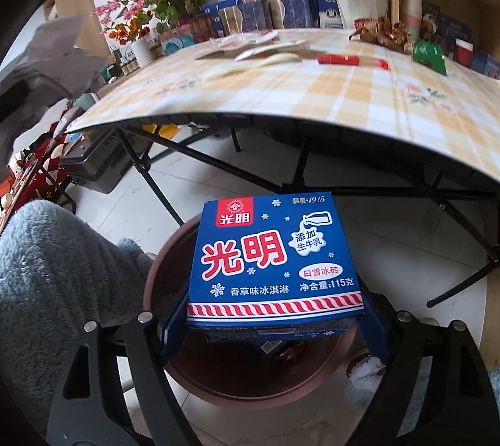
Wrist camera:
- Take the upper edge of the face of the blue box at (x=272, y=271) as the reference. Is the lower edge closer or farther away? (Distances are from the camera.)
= Closer
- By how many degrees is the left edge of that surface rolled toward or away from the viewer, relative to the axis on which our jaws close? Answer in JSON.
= {"direction": "away", "degrees": 2}
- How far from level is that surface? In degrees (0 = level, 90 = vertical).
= 9°
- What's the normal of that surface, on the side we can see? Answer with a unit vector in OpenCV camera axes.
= [-0.13, -0.63, -0.77]
